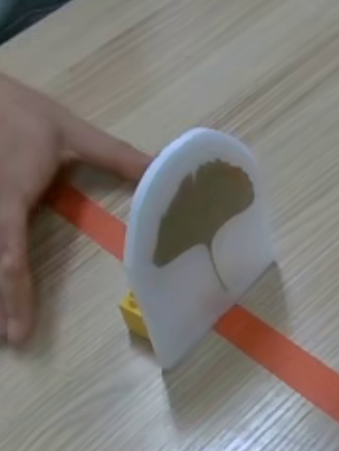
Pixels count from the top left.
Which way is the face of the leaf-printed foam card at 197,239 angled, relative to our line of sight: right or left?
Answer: right
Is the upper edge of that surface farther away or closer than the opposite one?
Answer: closer
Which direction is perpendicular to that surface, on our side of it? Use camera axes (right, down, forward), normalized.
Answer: x=0.69, y=0.35, z=-0.63
